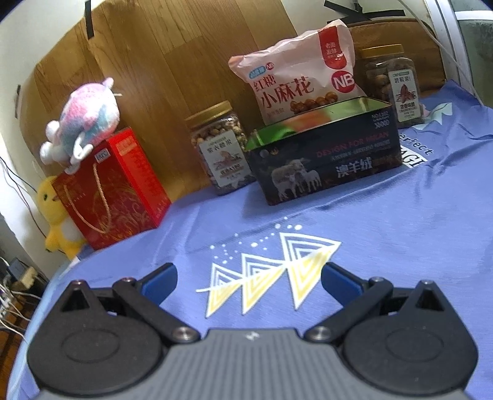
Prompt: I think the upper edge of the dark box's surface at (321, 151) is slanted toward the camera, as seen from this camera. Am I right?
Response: Yes

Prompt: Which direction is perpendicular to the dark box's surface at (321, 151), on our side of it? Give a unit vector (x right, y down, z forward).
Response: (-0.12, 0.48, -0.87)

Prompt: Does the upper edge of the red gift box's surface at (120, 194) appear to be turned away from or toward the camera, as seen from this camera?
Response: Toward the camera

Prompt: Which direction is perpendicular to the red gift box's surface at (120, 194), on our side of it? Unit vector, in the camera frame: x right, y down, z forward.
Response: (0.03, 0.46, -0.89)

